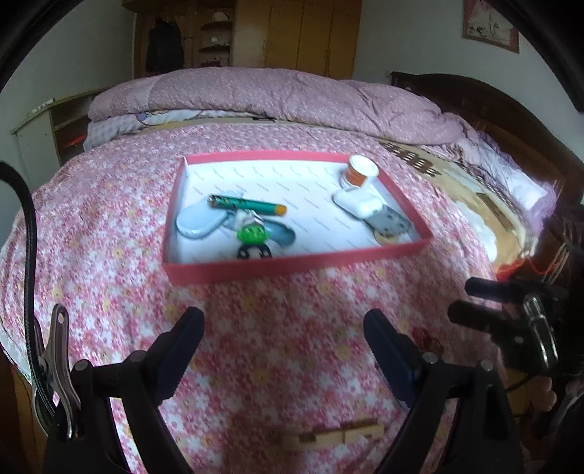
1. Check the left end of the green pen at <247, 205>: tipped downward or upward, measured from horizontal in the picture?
Up
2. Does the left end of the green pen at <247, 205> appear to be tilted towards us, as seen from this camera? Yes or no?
Yes
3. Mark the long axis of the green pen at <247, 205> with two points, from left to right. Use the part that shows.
<208, 199> and <286, 211>
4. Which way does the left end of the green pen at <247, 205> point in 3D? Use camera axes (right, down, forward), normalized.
(-0.89, -0.11, -0.44)
